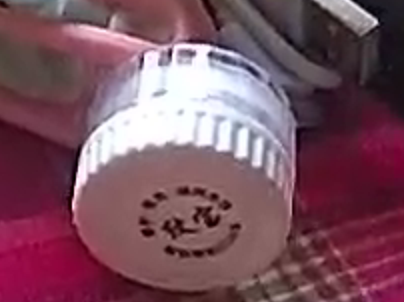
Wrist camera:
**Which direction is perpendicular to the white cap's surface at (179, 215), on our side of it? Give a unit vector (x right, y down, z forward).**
x=-0.04, y=0.69, z=-0.72

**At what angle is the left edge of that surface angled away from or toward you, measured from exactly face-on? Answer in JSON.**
{"direction": "away", "degrees": 5}

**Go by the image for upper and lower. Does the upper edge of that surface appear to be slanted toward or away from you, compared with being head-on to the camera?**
Toward

